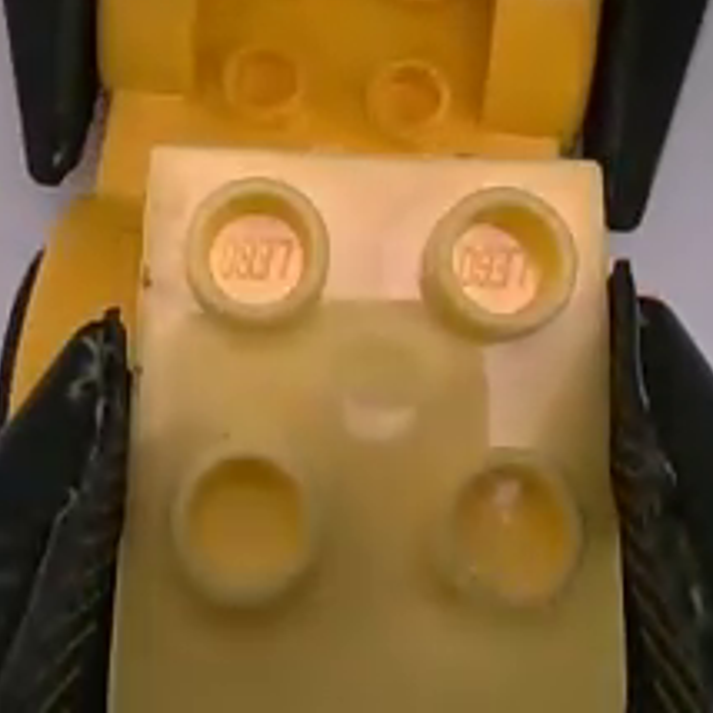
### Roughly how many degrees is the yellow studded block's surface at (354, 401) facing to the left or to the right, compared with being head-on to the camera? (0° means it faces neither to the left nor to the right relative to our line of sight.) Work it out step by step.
Normal (right, down, forward): (0.01, -0.06, -1.00)
Result: 1 degree right

